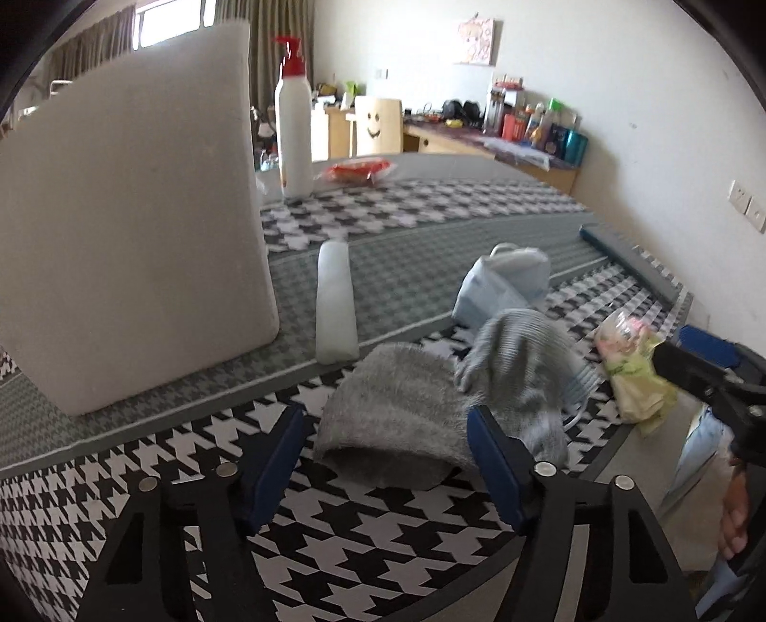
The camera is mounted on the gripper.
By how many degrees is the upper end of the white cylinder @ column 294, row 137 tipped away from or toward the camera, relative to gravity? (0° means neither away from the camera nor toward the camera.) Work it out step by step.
Ends: upper column 292, row 76; lower column 298, row 198
Axis, lower to upper (right, down, forward): x=0.03, y=-0.78, z=-0.62
Up: x=0.07, y=-0.72, z=-0.69
Result: 5 degrees away from the camera

